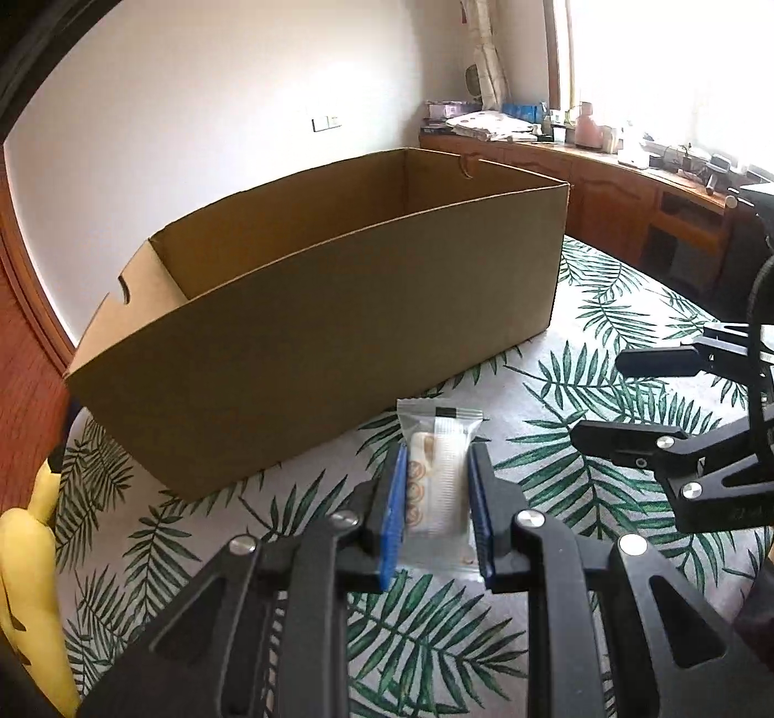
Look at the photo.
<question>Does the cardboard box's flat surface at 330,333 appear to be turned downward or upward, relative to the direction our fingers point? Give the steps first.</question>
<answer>Normal (right, down, forward): x=0.43, y=0.59, z=-0.68
Fingers: x=0.14, y=-0.24, z=0.96
Result: down</answer>
